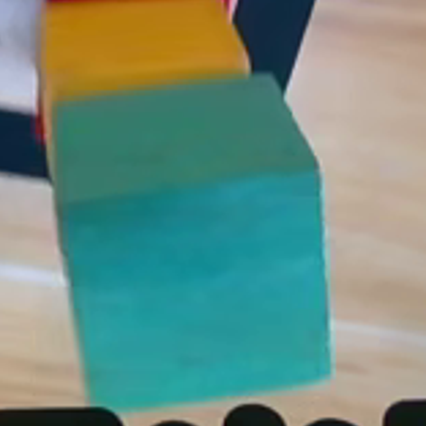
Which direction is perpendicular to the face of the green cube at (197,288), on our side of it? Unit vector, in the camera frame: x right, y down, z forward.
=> [0.15, 0.48, -0.87]
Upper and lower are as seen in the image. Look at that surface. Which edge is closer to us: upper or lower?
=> the upper edge
